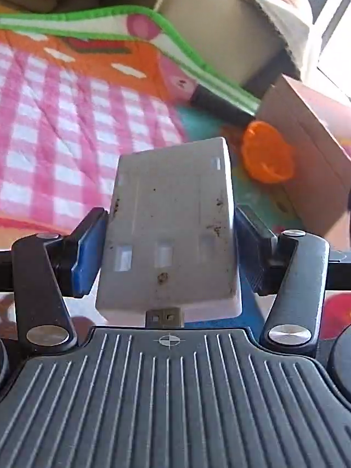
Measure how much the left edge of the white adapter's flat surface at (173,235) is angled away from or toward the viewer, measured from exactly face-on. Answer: 12 degrees away
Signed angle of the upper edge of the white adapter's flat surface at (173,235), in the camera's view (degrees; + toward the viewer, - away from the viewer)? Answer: -33
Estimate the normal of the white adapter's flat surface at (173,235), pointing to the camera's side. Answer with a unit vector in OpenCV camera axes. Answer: (-0.18, -0.54, -0.82)
